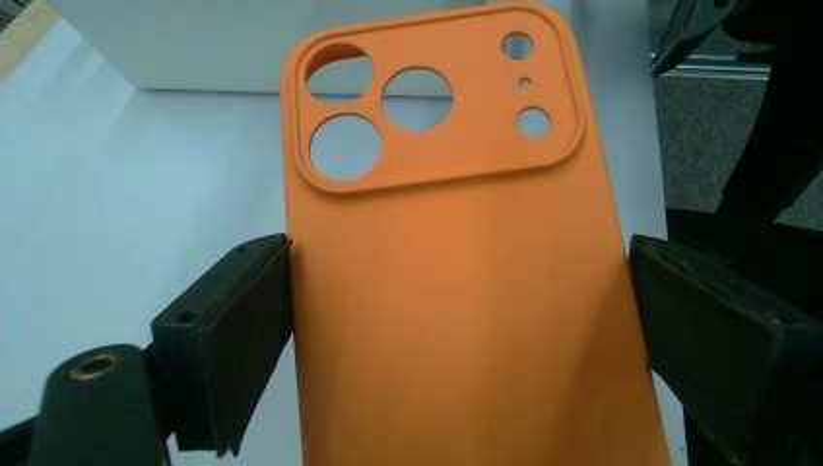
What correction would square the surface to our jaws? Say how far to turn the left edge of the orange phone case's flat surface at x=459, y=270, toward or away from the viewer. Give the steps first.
Normal (right, down, forward): [-0.05, -0.21, -0.98]
Line between the fingertips: [1.00, 0.00, 0.00]
Result: Turn it 3° toward the viewer

